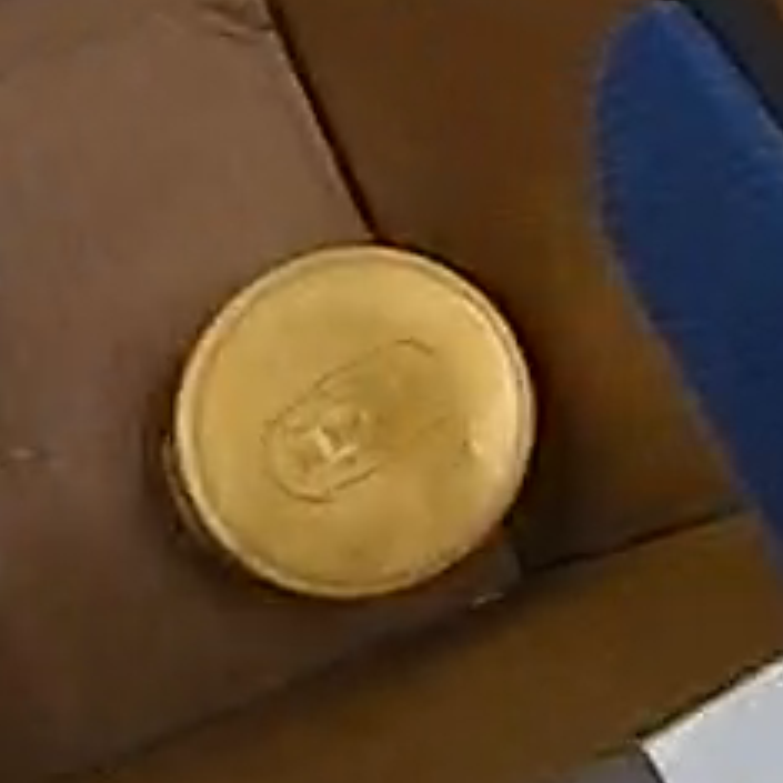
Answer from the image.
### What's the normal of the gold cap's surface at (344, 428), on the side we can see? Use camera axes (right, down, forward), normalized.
[0.13, -0.09, -0.99]

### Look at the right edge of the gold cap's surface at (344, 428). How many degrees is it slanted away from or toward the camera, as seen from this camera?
Away from the camera by 6°.

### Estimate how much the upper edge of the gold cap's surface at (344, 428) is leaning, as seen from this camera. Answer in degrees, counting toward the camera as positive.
-4

